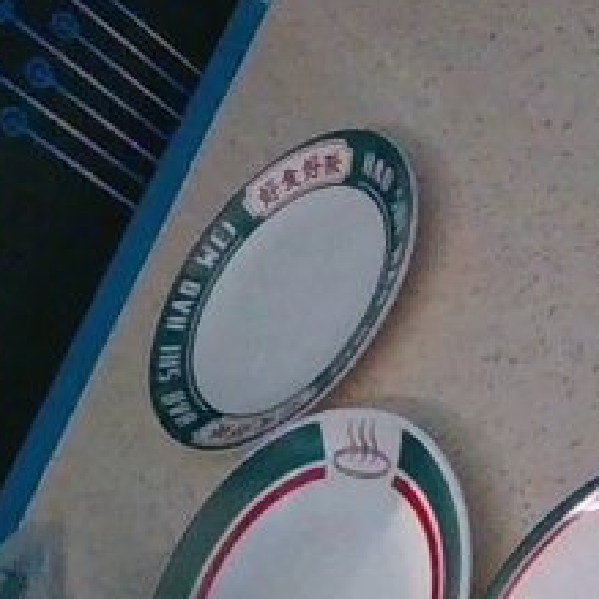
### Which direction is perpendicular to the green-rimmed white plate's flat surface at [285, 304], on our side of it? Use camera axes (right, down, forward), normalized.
x=-0.67, y=-0.49, z=-0.55

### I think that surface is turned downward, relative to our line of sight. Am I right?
no

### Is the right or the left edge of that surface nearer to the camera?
right

